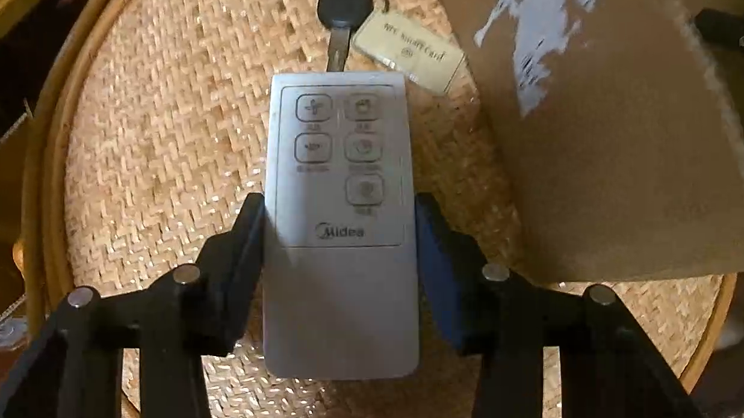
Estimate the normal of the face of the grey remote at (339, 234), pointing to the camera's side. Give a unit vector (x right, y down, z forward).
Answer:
(0.10, -0.13, -0.99)
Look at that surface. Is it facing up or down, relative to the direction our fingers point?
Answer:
Up
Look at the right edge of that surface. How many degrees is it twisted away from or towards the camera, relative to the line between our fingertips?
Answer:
0 degrees
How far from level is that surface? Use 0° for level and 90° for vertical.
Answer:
5 degrees
